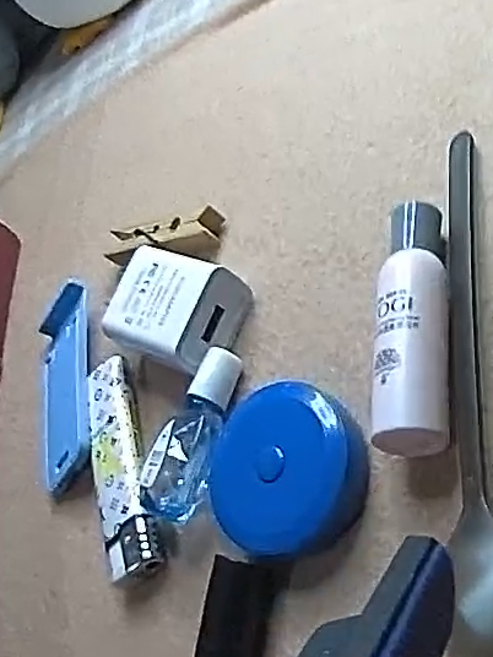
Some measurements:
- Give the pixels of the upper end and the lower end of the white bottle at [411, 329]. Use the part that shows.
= [423, 200] and [405, 457]
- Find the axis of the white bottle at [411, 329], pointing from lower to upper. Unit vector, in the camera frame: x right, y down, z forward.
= (0.17, -0.86, 0.49)
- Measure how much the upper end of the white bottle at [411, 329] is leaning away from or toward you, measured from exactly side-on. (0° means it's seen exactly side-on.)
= Away by 32 degrees.
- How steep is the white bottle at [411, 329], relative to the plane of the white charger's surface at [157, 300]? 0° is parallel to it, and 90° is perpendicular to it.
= 5 degrees.
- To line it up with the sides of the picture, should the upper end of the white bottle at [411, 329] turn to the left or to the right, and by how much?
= Turn it left by 4 degrees.
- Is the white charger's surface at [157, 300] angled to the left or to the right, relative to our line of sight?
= Left.
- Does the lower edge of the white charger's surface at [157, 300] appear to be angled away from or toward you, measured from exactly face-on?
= Toward.
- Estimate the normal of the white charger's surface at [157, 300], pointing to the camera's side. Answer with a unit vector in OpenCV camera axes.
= (-0.60, -0.40, -0.69)
